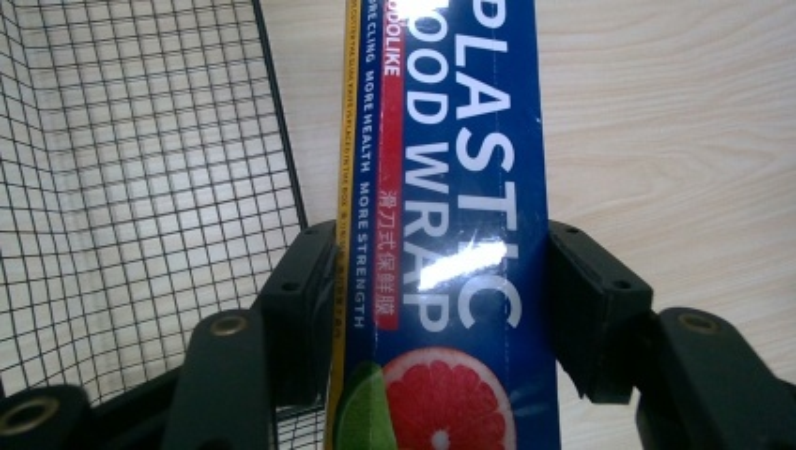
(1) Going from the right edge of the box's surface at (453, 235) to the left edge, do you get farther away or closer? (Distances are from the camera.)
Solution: Closer.
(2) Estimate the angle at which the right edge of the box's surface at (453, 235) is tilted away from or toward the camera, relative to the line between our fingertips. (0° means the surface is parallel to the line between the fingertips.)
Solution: Away by 11 deg.
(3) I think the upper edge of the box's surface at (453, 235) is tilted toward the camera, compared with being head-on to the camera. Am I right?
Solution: No.
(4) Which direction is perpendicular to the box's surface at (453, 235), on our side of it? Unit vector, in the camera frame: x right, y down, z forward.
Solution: (0.20, -0.24, -0.95)
